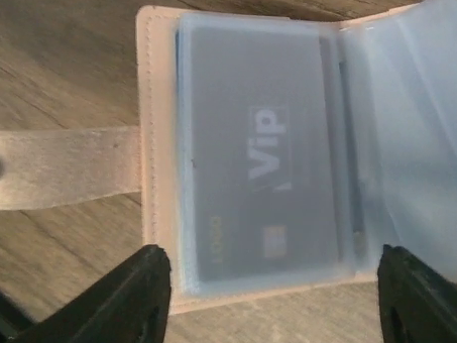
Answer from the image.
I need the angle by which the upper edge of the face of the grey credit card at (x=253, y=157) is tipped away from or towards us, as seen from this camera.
4 degrees away
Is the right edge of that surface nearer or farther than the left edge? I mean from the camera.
farther
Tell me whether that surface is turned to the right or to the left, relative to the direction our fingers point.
right
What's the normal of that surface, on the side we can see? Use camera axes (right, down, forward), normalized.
(0.19, -0.03, -0.98)
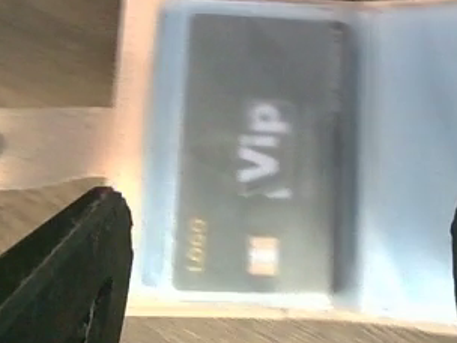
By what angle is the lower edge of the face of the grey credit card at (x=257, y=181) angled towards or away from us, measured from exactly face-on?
4 degrees away
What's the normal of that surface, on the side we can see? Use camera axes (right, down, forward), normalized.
(-0.05, 0.06, -1.00)
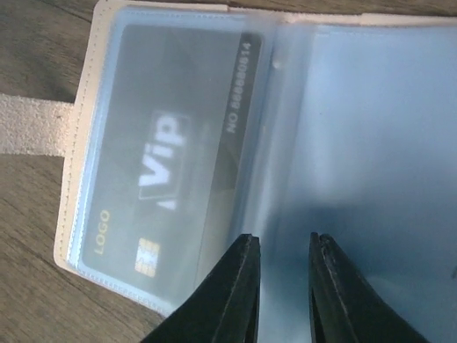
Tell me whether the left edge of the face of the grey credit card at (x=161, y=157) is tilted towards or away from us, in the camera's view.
away
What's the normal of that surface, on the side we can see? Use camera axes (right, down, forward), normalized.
(-0.47, 0.05, -0.88)
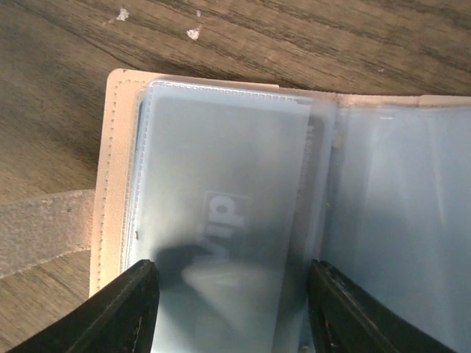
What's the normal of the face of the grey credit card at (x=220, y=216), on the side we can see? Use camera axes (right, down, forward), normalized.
(-0.12, 0.04, -0.99)
